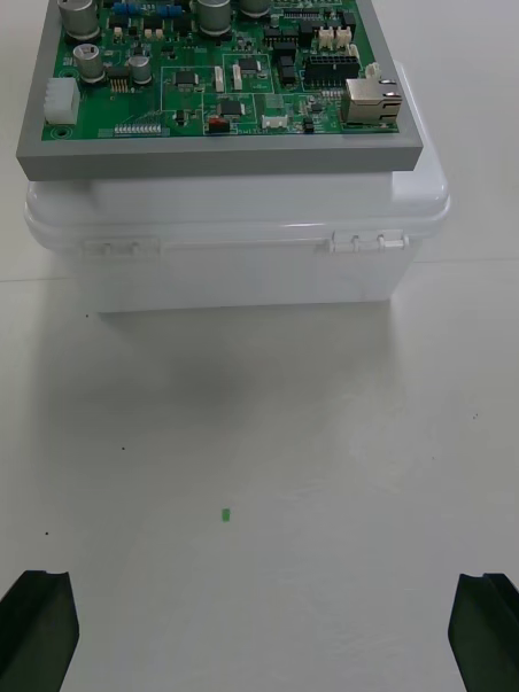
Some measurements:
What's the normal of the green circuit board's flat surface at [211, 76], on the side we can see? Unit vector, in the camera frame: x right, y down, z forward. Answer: (0.03, -0.46, -0.89)
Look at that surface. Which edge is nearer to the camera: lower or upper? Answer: lower
